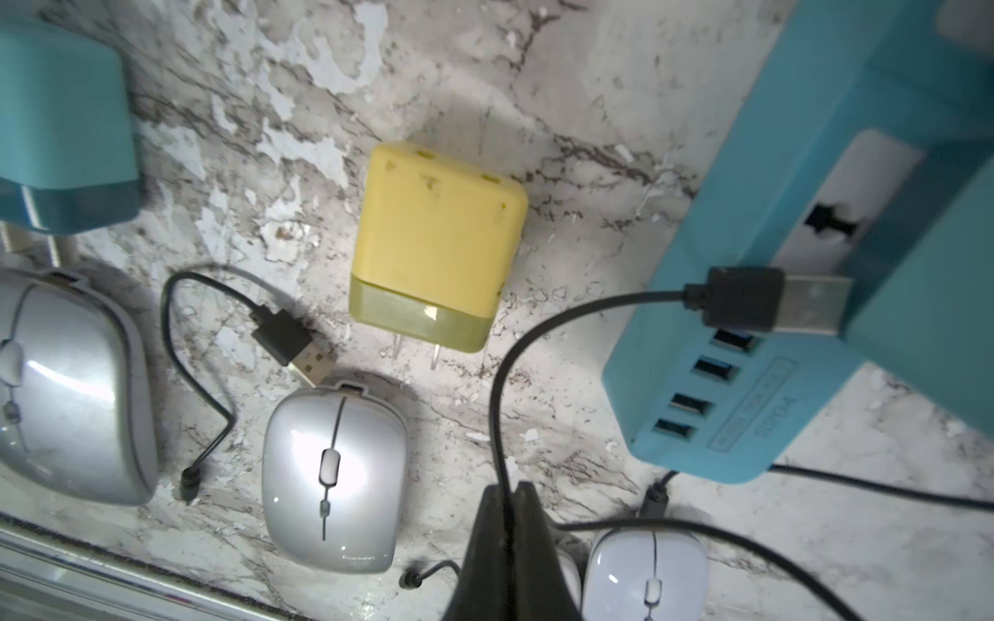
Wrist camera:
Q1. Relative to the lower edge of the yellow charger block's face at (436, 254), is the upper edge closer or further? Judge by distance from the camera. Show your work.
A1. Normal (right, down, forward): x=-0.01, y=0.43, z=-0.90
Result: Closer

